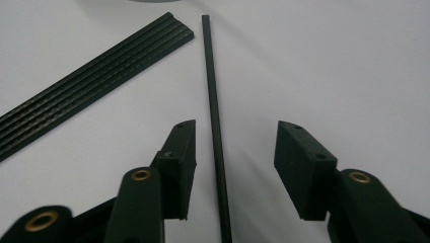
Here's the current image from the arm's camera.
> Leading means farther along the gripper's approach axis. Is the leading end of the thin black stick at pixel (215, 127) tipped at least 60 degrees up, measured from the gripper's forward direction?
No
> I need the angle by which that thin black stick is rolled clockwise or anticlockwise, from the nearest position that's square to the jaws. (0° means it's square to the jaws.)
7 degrees anticlockwise
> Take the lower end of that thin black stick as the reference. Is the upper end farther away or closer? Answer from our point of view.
Farther away
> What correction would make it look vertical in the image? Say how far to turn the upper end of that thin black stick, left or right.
Turn it 6 degrees right
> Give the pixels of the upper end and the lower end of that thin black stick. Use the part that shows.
(205, 15) and (227, 242)
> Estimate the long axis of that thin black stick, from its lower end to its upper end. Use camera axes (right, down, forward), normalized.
(-0.09, -0.90, 0.43)
